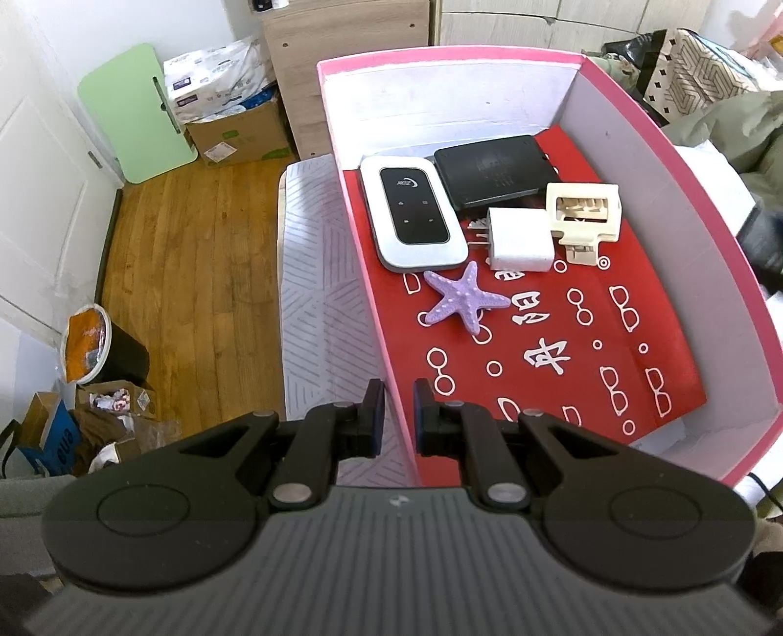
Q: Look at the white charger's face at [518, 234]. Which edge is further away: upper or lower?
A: upper
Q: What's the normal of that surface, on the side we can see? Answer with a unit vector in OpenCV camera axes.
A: x=-0.11, y=-0.34, z=-0.93
